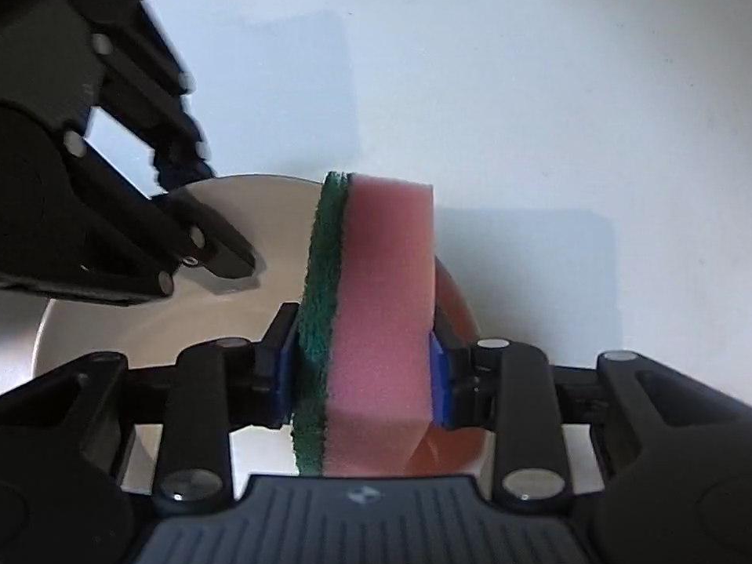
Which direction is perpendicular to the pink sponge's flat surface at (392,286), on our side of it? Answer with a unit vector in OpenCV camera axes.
[0.08, -0.42, -0.91]
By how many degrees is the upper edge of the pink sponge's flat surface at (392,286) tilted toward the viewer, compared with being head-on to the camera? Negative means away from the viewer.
-24
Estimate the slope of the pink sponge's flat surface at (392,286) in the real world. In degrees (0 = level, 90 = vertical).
8 degrees
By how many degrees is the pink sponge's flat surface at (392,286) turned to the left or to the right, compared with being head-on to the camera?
7 degrees right
